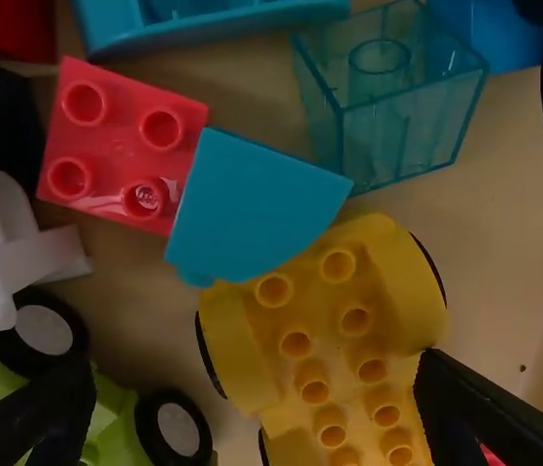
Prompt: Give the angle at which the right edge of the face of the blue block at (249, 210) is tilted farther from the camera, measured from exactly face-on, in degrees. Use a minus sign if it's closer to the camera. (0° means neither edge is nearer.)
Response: 2

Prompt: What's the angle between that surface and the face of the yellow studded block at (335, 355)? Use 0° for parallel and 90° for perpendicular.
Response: 4 deg.

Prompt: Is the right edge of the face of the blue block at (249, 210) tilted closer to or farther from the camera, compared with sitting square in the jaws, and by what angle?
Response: 2 deg farther from the camera.

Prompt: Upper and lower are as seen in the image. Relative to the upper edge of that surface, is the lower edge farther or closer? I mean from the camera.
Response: Farther.

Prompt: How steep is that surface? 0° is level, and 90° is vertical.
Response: 4 deg.

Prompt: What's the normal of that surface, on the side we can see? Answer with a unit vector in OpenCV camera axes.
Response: [0.08, 0.32, -0.94]

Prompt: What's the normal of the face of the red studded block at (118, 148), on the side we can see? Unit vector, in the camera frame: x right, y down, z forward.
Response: [0.09, 0.23, -0.97]

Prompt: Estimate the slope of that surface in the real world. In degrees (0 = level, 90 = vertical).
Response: 2 deg.

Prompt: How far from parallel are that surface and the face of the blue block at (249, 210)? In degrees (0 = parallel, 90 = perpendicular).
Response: 6 deg.

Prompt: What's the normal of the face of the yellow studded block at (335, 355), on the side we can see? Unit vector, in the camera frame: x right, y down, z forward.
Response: [0.11, 0.25, -0.96]

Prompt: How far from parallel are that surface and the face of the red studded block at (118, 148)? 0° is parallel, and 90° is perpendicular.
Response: 2 deg.

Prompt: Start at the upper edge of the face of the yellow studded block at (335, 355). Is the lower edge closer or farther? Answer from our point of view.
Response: Farther.

